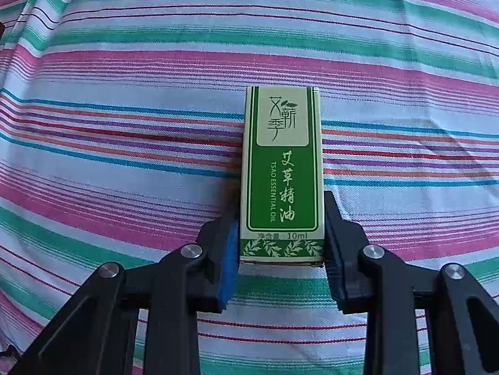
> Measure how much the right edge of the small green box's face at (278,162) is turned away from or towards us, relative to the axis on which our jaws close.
1 degree towards.
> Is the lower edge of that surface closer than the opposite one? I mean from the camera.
Yes.
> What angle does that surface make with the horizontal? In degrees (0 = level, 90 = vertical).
4 degrees.
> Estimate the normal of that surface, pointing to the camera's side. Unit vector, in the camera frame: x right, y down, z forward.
[-0.13, -0.13, -0.98]
